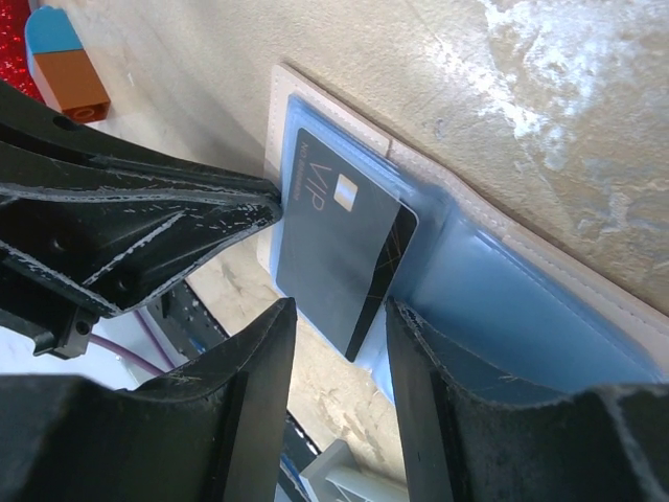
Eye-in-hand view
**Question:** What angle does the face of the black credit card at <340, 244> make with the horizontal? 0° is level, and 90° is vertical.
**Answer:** 2 degrees

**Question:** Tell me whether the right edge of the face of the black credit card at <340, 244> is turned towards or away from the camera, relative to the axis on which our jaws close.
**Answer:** towards

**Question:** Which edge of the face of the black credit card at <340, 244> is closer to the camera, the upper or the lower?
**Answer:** upper

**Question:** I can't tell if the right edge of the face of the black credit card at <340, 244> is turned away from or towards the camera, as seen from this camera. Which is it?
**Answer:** towards

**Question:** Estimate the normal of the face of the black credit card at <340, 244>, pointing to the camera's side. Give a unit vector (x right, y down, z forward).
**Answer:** (-0.71, 0.37, -0.60)

